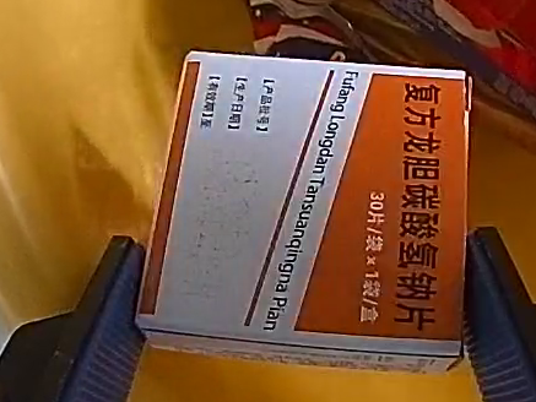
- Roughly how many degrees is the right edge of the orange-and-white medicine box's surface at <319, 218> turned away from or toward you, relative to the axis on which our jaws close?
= 4° toward me
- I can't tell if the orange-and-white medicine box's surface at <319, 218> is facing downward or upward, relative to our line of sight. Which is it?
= upward
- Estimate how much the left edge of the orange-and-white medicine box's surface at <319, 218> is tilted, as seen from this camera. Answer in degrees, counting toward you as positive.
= -3
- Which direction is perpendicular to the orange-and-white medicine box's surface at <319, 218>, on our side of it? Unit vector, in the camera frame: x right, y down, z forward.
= [-0.10, -0.36, -0.93]
